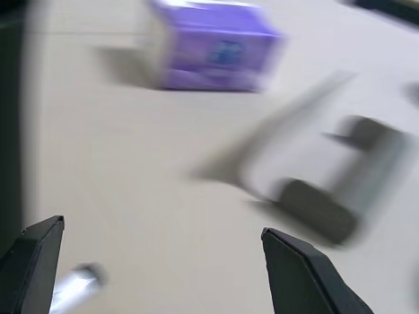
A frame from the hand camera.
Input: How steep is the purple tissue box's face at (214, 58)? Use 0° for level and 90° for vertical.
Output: 89°
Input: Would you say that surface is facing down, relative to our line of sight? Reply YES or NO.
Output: YES
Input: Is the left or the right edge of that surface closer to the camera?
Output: The left edge
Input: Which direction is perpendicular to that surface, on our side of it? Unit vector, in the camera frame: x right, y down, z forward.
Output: (0.39, 0.60, -0.70)
